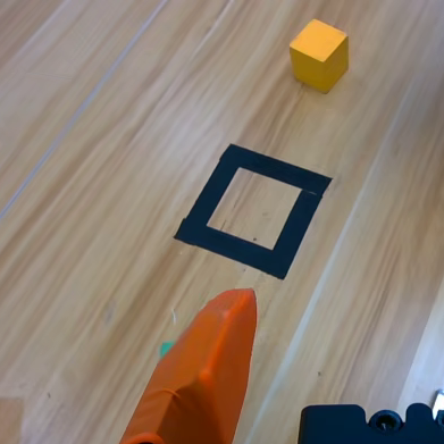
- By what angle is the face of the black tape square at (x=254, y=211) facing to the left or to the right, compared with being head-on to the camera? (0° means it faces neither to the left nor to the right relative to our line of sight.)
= left by 15°
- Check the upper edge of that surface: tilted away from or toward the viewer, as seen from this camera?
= away
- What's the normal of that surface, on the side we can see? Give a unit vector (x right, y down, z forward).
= [-0.29, -0.46, -0.84]
